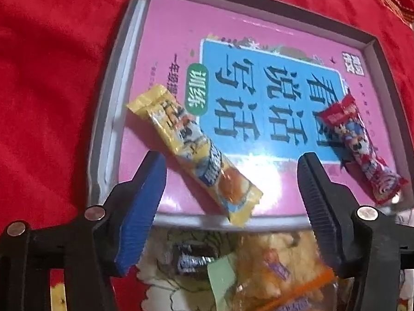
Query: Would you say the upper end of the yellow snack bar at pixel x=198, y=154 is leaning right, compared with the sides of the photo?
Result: no
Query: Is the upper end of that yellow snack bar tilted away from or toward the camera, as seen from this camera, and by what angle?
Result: away by 6 degrees
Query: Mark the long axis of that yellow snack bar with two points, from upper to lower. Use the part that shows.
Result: x=146, y=88 and x=253, y=217
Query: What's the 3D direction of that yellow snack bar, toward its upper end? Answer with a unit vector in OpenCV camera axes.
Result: x=-0.64, y=-0.77, z=0.08
